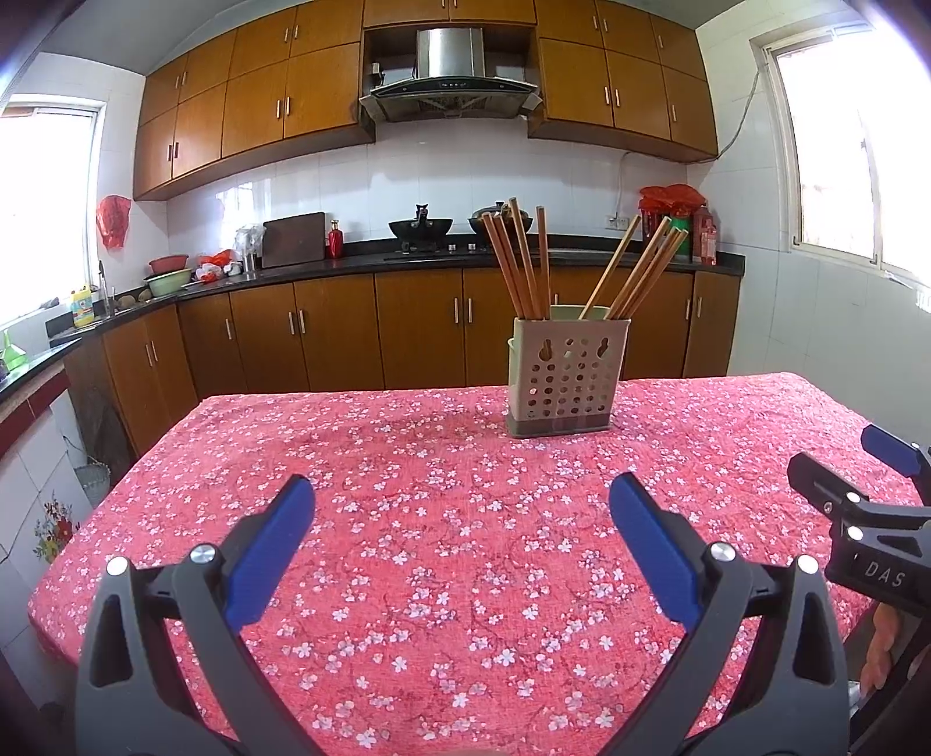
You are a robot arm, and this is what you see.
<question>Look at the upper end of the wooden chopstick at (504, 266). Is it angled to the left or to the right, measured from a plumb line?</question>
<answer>left</answer>
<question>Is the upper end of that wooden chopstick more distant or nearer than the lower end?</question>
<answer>nearer</answer>
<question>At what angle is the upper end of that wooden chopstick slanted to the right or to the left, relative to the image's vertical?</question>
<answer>19° left</answer>
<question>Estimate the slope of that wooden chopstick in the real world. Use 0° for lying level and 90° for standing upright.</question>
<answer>59°</answer>
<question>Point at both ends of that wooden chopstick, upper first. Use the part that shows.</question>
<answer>(484, 213) and (522, 319)</answer>
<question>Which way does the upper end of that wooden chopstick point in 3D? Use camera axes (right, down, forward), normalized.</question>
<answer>x=-0.34, y=-0.64, z=-0.69</answer>
